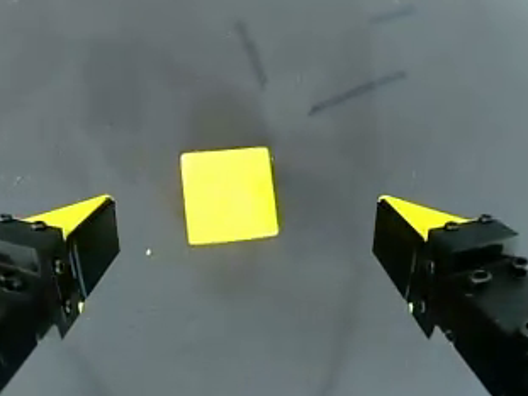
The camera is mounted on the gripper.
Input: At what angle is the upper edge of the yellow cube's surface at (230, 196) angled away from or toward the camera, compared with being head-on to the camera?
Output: 2° away from the camera
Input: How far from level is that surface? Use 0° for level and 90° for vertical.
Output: 2°
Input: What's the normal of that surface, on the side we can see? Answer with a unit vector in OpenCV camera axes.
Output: (0.13, -0.03, -0.99)
